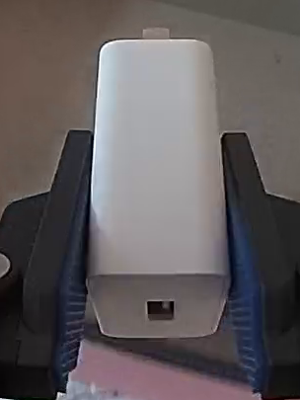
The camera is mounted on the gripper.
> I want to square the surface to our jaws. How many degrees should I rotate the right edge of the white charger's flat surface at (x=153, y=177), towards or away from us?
Turn it 4 degrees away from us.
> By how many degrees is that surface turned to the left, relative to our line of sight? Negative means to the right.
4
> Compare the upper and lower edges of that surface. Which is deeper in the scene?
Upper.
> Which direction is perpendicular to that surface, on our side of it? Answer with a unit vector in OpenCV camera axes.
(-0.06, -0.48, -0.88)
